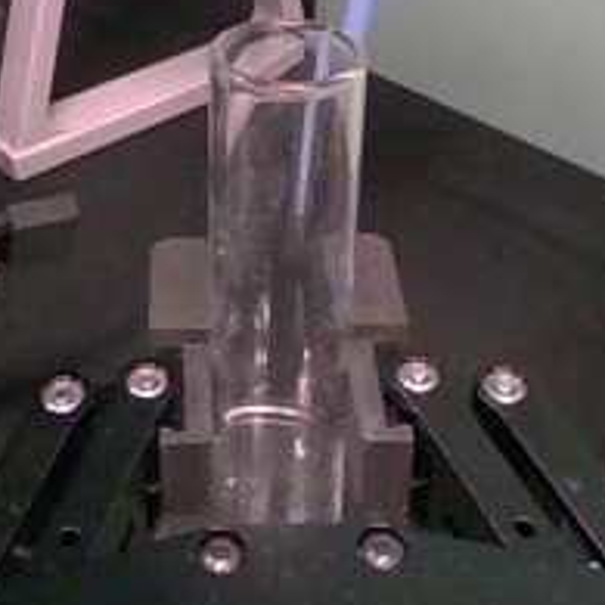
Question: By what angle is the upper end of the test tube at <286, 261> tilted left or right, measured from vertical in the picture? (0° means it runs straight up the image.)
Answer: right by 2°

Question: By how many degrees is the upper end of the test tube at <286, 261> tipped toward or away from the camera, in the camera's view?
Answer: toward the camera by 31°

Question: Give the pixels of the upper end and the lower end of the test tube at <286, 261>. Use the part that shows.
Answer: <296, 22> and <275, 526>

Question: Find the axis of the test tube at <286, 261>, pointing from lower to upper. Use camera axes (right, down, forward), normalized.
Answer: [0.05, -0.85, -0.52]

